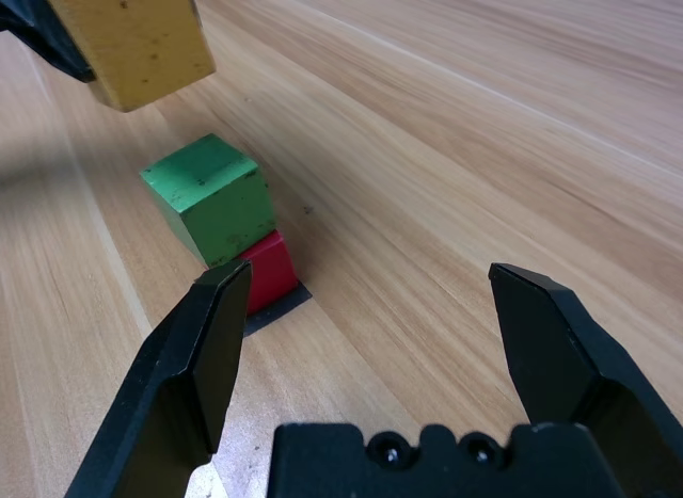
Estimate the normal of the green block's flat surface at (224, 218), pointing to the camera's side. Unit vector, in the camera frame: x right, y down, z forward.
(0.64, 0.51, -0.57)

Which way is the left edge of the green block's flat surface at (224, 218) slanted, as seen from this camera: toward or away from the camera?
toward

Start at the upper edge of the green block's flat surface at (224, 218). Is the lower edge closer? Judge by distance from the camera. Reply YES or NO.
NO

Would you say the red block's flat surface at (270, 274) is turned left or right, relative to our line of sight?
right

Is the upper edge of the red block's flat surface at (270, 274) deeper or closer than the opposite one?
closer

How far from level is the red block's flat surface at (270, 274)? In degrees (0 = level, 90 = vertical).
85 degrees

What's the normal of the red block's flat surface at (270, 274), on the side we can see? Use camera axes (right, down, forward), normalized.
(0.55, 0.52, -0.65)

